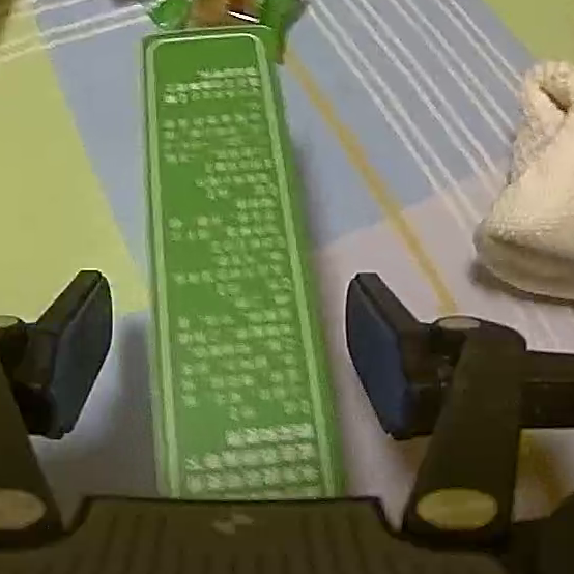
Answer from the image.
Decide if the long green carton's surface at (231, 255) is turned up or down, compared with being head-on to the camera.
Up
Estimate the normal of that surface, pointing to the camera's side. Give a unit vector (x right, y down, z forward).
(0.03, -0.44, -0.90)
